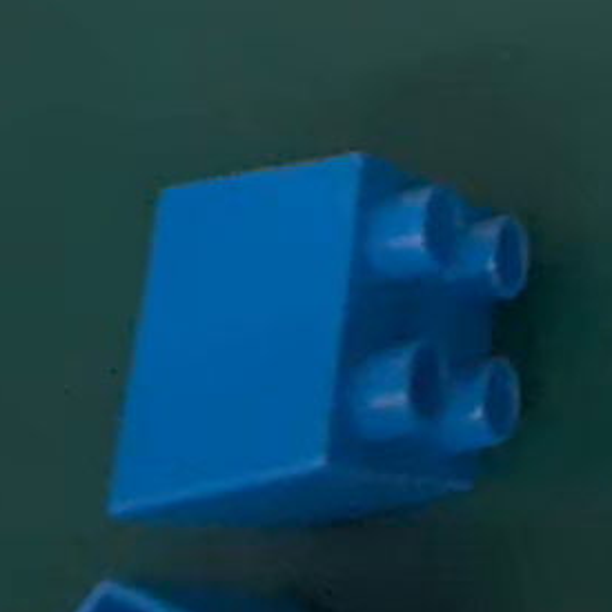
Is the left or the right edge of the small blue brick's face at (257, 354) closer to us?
right
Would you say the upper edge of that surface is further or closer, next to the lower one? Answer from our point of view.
further
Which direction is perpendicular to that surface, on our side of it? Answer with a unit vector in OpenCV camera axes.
x=-0.50, y=-0.17, z=-0.85
